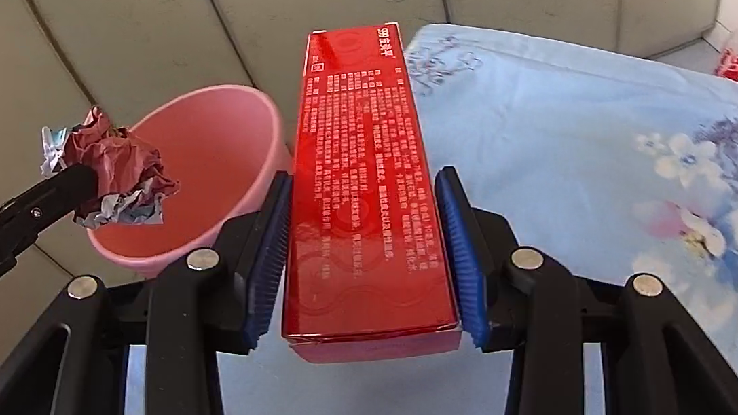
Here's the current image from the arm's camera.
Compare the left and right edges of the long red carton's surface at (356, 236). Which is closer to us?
Right.
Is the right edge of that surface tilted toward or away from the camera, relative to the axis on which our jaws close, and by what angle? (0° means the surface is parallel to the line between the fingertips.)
Toward by 8 degrees.
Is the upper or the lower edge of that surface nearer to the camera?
Lower.
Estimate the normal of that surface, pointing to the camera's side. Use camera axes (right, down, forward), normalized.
(-0.14, -0.56, -0.82)
